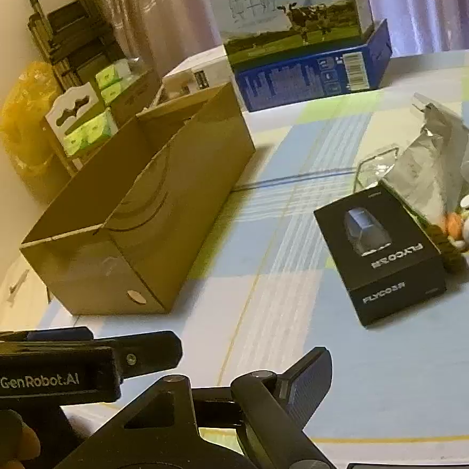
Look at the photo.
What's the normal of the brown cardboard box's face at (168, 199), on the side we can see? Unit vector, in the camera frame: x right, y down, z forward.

[0.85, -0.09, -0.52]

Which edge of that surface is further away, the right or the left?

right

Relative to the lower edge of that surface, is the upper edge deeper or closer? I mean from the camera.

deeper

